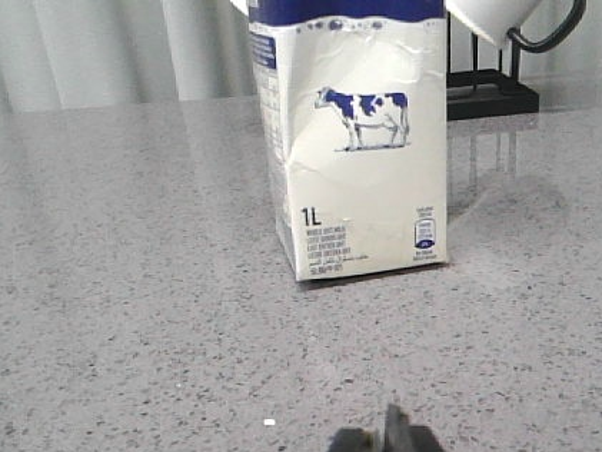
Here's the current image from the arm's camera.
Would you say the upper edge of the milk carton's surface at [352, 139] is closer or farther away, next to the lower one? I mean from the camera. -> closer
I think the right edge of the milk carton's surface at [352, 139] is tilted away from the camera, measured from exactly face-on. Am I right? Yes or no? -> yes
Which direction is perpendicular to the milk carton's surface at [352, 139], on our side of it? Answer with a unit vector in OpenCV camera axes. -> [0.11, 0.35, -0.93]
